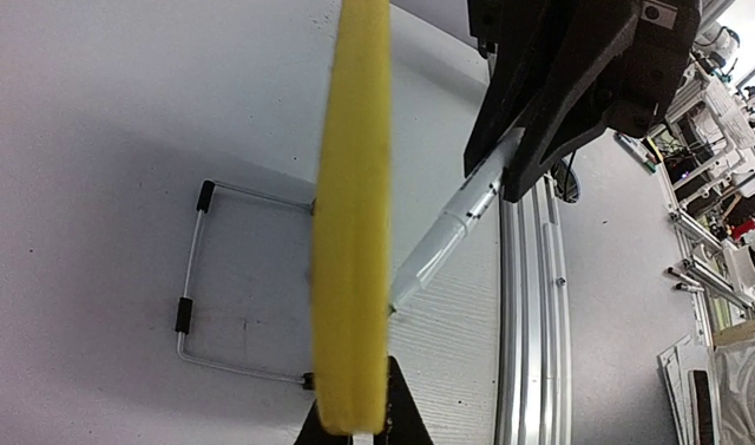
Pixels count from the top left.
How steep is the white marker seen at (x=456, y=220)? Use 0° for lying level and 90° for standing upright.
12 degrees.

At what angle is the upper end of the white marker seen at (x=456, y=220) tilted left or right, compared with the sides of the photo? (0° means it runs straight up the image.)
37 degrees right.

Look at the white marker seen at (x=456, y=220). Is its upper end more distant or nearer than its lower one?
More distant.

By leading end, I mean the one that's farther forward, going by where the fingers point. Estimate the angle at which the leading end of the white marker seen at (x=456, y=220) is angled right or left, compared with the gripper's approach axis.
42 degrees right.

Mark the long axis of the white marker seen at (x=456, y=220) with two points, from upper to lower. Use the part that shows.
(x=522, y=128) and (x=386, y=308)

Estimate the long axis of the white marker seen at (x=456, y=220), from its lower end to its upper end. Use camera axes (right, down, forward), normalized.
x=0.62, y=-0.66, z=0.42

